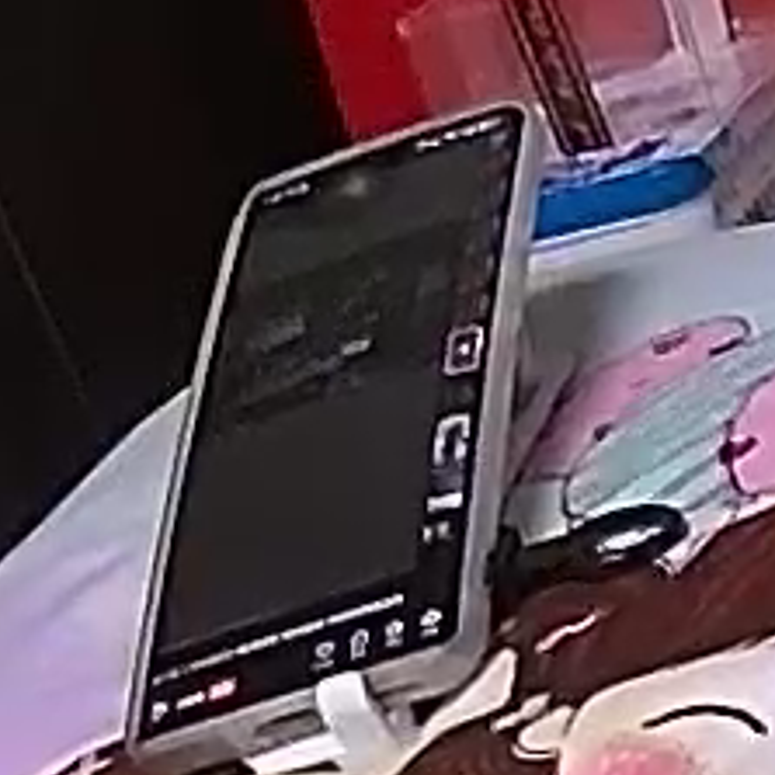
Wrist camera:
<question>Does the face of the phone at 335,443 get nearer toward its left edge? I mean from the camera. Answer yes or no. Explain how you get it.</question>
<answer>Normal (right, down, forward): (-0.45, -0.65, -0.62)
Result: no</answer>
